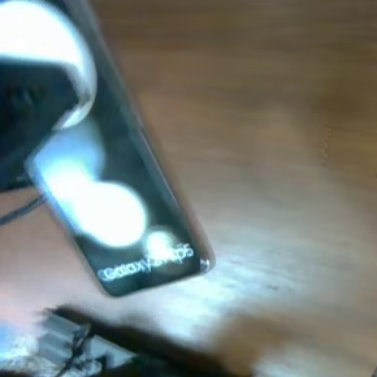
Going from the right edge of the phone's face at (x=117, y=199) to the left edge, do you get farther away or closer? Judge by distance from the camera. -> farther away
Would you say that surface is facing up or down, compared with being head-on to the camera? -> down
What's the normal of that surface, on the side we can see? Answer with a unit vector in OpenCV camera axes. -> x=-0.50, y=0.22, z=-0.83
